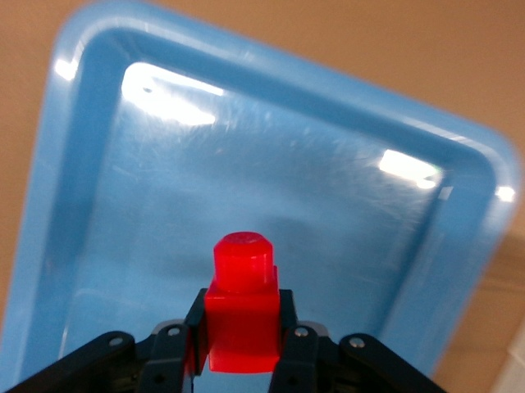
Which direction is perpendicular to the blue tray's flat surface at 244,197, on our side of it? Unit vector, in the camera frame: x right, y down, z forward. (0.05, 0.21, -0.98)
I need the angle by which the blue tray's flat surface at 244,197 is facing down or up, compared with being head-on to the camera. down by 12 degrees
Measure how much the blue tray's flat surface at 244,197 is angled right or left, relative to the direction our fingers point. right by 4 degrees
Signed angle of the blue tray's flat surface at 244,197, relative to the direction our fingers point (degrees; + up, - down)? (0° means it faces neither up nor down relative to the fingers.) -8
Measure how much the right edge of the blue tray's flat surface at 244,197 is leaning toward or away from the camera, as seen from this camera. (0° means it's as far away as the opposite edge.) 0 degrees
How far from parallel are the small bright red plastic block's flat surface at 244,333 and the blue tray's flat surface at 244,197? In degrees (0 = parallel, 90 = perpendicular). 7 degrees
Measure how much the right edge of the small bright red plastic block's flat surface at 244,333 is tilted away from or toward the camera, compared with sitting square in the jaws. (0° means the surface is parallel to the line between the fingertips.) 0 degrees
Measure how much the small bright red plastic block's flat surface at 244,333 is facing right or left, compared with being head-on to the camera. left by 4 degrees
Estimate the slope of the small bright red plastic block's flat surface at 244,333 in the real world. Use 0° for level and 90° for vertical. 6 degrees
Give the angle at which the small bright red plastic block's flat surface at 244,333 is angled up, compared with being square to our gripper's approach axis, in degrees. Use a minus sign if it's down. -2
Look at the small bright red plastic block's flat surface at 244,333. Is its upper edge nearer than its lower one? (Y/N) Y
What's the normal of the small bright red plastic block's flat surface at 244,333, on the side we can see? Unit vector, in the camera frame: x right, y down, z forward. (-0.01, 0.12, -0.99)
